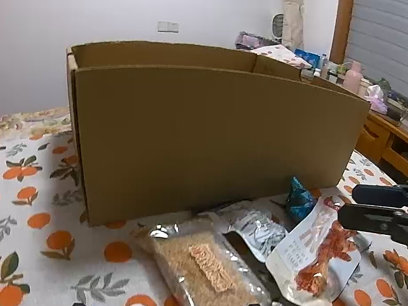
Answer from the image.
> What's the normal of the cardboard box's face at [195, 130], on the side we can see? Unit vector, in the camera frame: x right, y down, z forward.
x=0.43, y=0.50, z=-0.75
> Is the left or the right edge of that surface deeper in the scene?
the right edge
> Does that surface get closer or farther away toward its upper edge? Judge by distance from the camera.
closer
